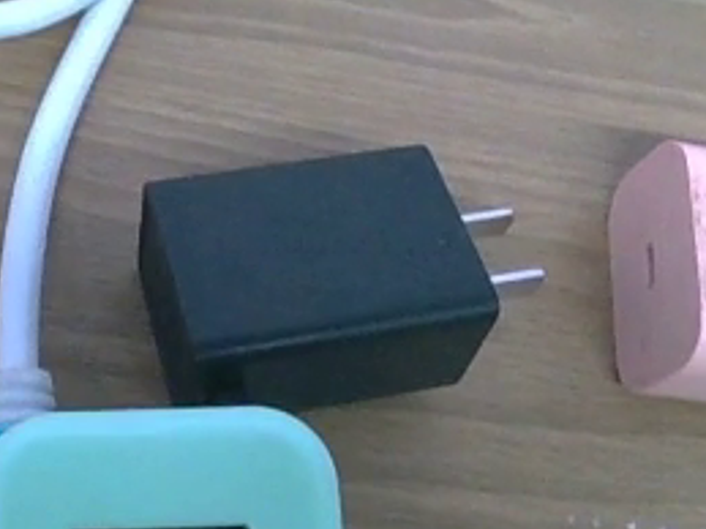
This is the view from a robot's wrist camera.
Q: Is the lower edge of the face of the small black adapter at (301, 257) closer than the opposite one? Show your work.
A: Normal (right, down, forward): x=0.22, y=-0.56, z=-0.80
Result: Yes.
